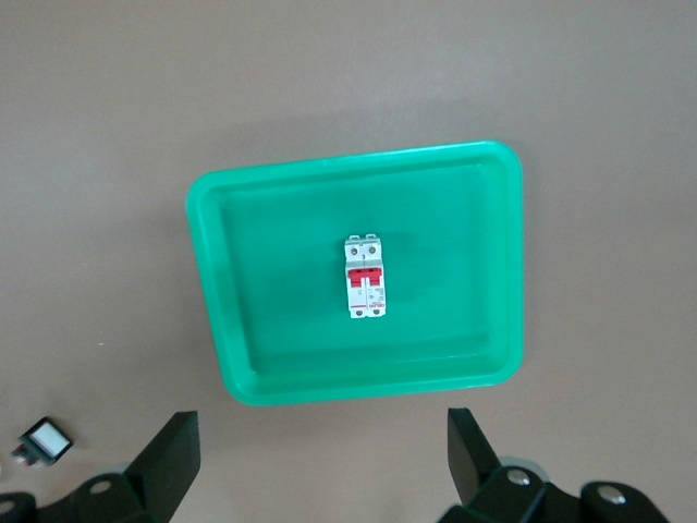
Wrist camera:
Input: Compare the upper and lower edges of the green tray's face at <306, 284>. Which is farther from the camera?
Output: Lower.
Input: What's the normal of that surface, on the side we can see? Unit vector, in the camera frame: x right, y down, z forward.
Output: x=-0.03, y=0.27, z=-0.96
